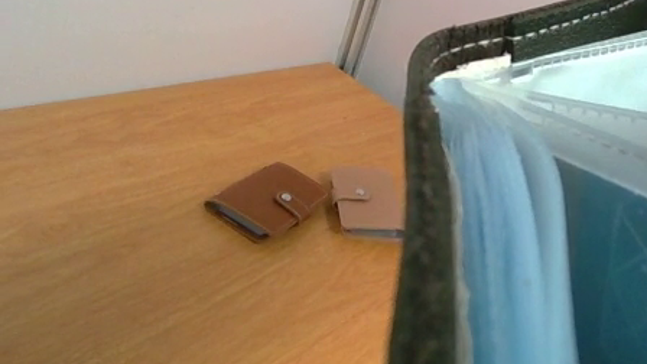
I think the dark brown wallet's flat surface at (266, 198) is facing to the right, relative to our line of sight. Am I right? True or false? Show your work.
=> Normal (right, down, forward): [0.21, -0.78, -0.59]
Result: True.
